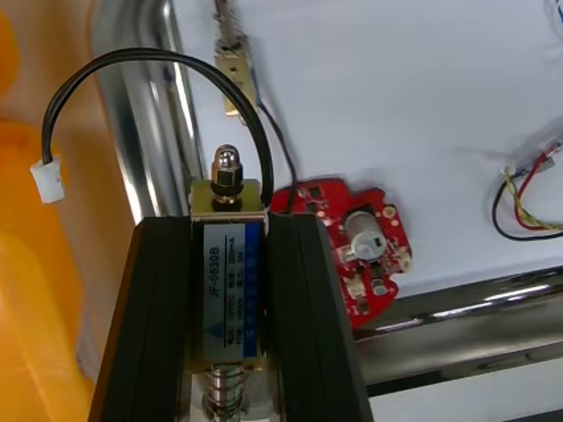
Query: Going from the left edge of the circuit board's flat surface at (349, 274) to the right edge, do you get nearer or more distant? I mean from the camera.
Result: More distant
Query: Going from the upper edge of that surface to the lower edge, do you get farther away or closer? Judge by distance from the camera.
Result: Farther away
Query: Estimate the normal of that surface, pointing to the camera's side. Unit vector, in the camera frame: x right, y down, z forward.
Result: (0.13, 0.55, -0.83)
